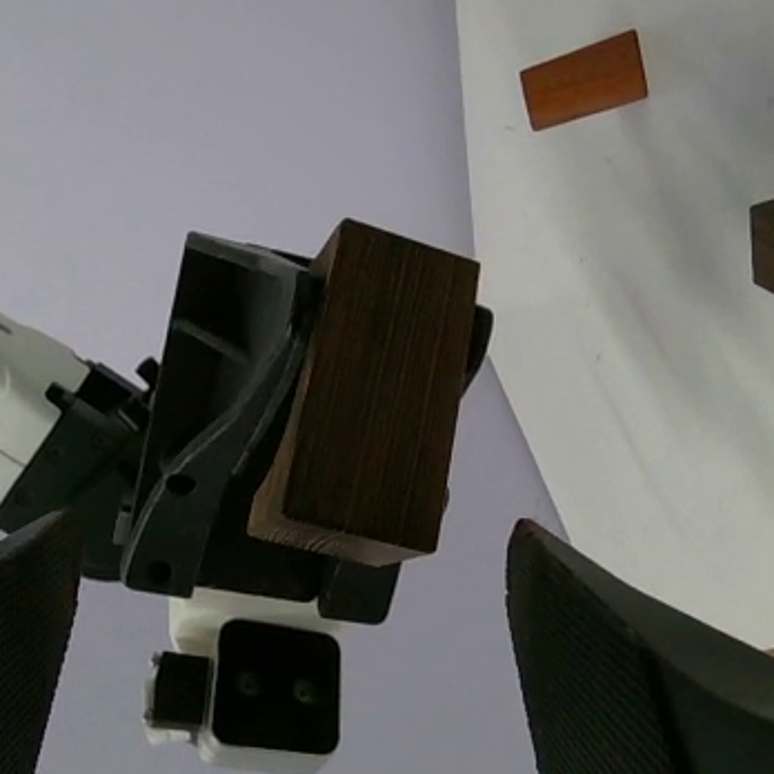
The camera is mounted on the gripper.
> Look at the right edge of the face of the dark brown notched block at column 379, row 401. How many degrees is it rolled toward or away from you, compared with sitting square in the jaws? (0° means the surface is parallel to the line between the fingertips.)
13° away from me
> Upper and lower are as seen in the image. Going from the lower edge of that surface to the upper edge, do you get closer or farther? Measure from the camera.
farther
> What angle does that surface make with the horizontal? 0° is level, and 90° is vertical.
73°
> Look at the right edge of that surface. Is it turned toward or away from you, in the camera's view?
away from me
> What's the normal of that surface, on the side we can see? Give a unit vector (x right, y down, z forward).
[0.28, -0.23, -0.93]
